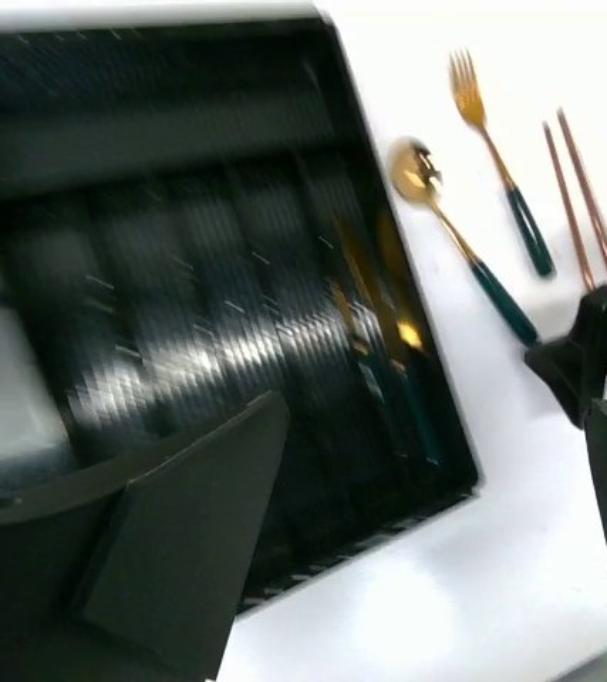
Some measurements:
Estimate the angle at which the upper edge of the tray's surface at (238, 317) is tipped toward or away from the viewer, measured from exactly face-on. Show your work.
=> Normal (right, down, forward): [0.18, -0.10, -0.98]
Result: 8° away
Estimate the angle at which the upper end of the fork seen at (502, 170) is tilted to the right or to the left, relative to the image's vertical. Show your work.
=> Ends: upper (449, 55); lower (550, 275)
Result: 25° left
